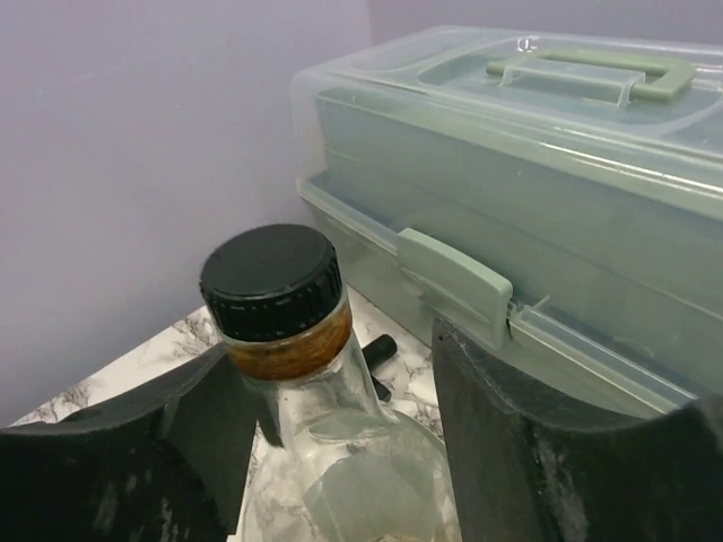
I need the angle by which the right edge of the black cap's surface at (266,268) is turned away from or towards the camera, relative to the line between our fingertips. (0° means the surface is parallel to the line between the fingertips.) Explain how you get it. Normal (right, down, forward): x=-0.14, y=-0.78, z=-0.61
Line between the fingertips: x=1.00, y=-0.02, z=-0.02
Result: Towards by 7 degrees
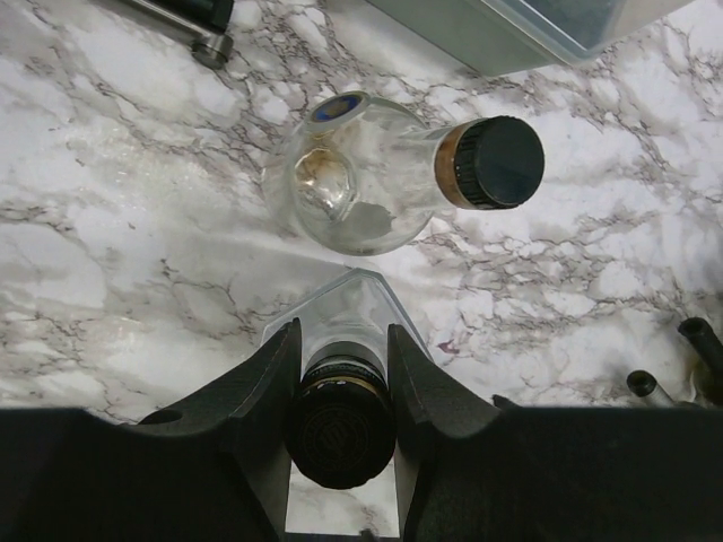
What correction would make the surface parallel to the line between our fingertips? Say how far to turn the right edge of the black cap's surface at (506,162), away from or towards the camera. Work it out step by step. Normal (right, down, forward): x=0.32, y=0.14, z=-0.94
Line between the fingertips: x=1.00, y=0.00, z=-0.01
Result: Turn it towards the camera by 19 degrees
